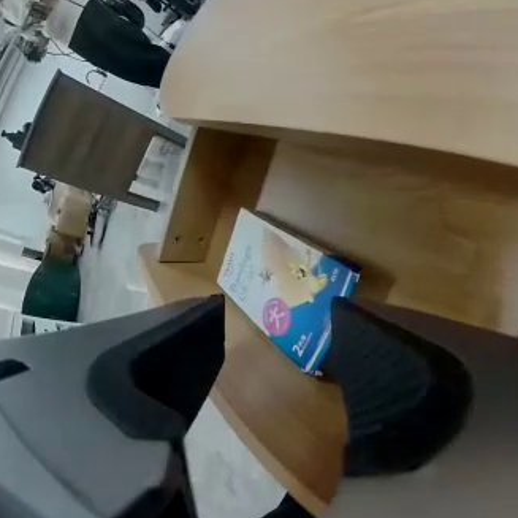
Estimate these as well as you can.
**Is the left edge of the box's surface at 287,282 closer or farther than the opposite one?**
farther

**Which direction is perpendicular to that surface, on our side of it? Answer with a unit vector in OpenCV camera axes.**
x=-0.71, y=-0.06, z=-0.71

